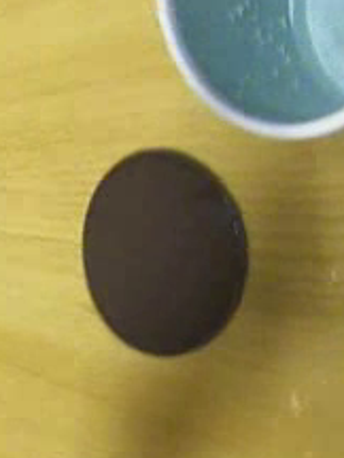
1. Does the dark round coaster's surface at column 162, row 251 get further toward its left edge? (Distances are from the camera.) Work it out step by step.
Normal (right, down, forward): [-0.57, 0.06, -0.82]
Result: Yes.
